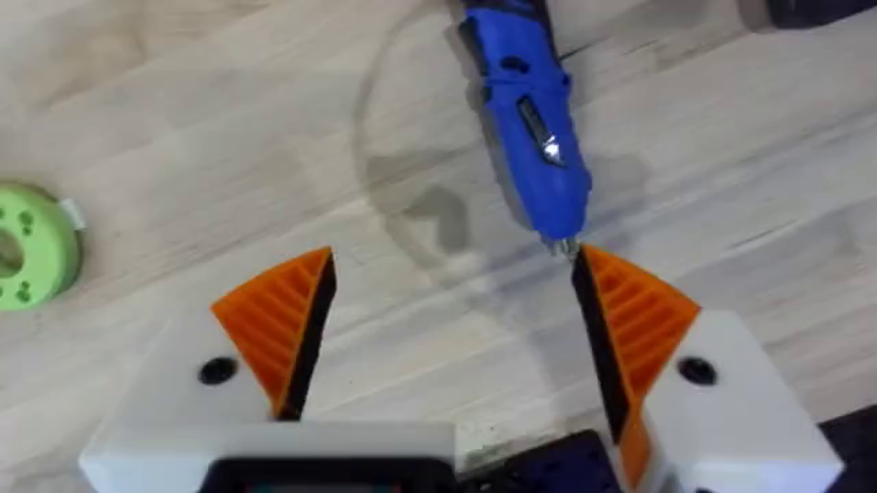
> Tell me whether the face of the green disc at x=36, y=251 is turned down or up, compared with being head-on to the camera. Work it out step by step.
Normal (right, down, forward): (-0.02, 0.26, -0.97)
Result: down
